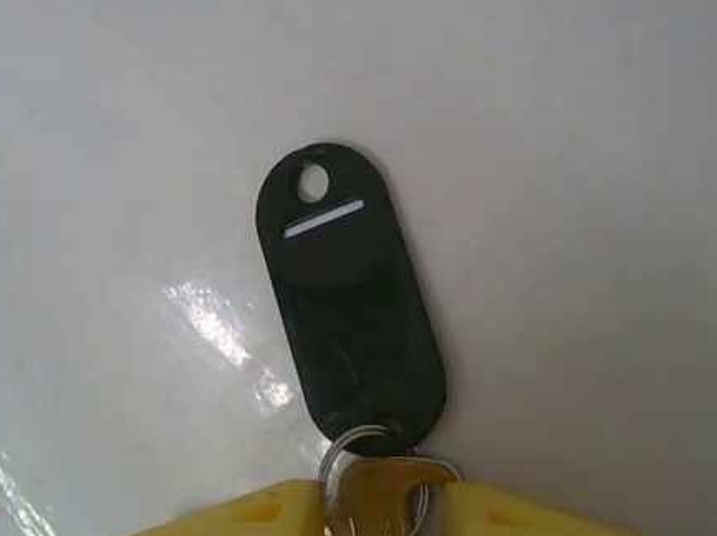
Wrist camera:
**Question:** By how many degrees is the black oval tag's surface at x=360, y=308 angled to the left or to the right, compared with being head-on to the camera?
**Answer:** Left by 20°.

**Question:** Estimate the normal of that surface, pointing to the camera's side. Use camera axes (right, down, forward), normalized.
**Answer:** (-0.34, -0.04, -0.94)

